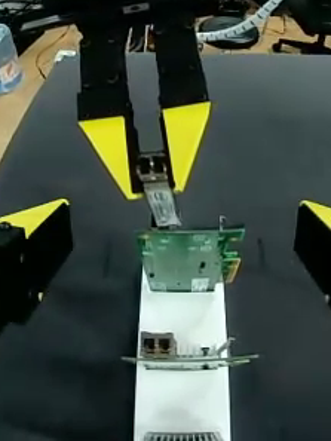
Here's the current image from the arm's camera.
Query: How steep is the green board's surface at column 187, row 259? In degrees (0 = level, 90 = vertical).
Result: 90 deg
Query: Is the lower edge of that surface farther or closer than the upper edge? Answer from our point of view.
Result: Farther
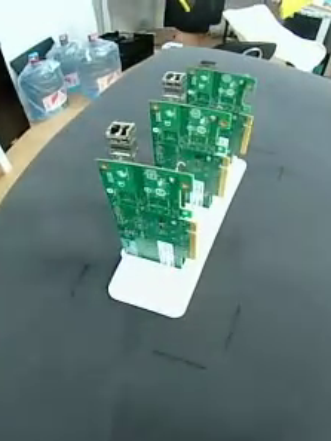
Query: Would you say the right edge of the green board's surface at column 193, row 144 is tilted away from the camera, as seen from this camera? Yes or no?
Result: No
